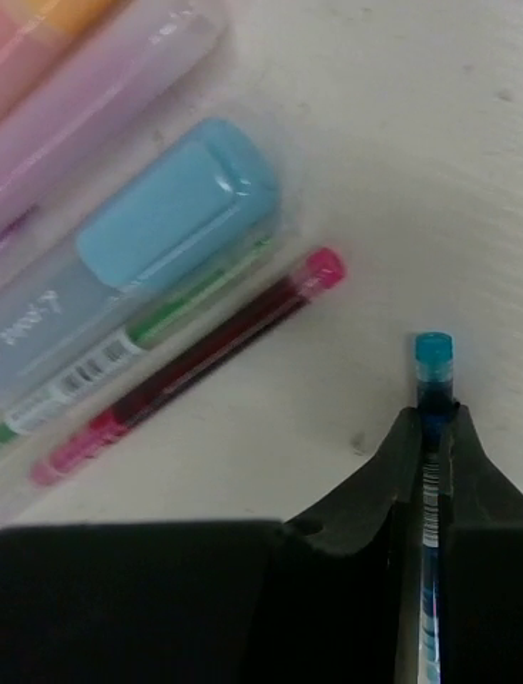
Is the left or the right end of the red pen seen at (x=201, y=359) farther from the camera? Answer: left
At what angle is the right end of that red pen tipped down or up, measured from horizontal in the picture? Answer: 36° up
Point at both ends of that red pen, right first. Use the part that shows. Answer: (x=339, y=257) and (x=33, y=483)
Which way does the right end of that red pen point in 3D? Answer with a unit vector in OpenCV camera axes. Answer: [0.70, -0.53, -0.48]
